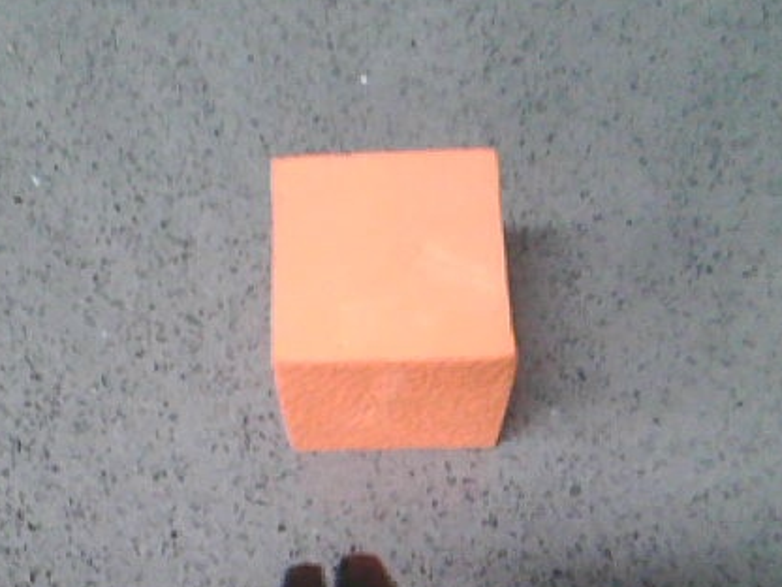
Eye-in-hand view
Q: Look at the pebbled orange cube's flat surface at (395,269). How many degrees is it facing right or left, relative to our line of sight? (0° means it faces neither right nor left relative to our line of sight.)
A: 1° right
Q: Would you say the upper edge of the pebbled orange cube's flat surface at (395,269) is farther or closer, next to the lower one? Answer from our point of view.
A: farther
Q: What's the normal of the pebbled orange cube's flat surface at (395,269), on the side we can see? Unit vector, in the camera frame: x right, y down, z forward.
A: [0.02, -0.52, -0.85]
